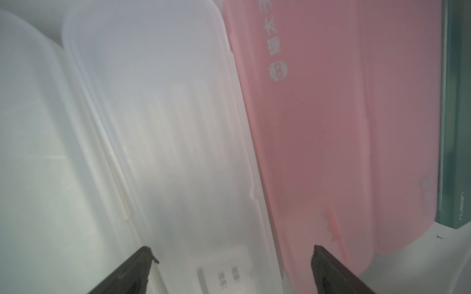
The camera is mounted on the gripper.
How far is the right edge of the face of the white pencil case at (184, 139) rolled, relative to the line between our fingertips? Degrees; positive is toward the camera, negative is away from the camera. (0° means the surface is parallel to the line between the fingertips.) -11
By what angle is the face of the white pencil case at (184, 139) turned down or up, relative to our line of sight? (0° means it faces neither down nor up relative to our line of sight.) down by 5 degrees
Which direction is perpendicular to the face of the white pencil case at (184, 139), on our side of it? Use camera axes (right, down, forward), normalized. x=0.20, y=0.13, z=-0.97
